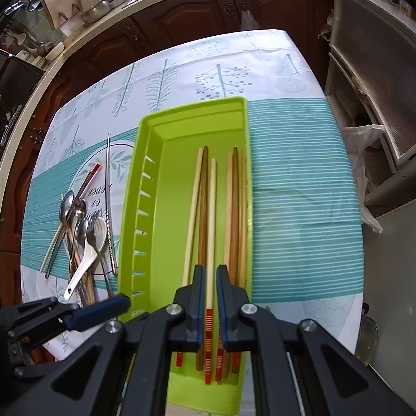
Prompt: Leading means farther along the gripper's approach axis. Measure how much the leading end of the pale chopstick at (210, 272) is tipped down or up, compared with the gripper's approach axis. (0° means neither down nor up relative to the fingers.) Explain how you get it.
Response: Ends: upper (212, 158); lower (207, 384)
Axis, lower to upper (right, down, forward): [0.02, -0.97, 0.24]
Fingers: [0.00, -0.20, 0.98]
Result: Up by 65 deg

